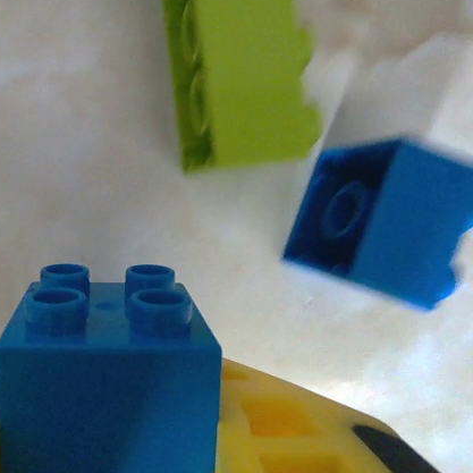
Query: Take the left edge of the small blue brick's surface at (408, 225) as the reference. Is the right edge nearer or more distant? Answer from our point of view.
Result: more distant
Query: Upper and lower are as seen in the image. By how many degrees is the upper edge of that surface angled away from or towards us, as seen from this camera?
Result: 4 degrees towards
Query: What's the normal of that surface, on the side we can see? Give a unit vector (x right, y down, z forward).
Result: x=0.31, y=0.08, z=-0.95
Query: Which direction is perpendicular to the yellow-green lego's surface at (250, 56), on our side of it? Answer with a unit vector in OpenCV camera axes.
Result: x=0.28, y=0.09, z=-0.96
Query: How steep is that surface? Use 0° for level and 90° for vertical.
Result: 3 degrees
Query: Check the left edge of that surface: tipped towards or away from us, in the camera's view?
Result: towards
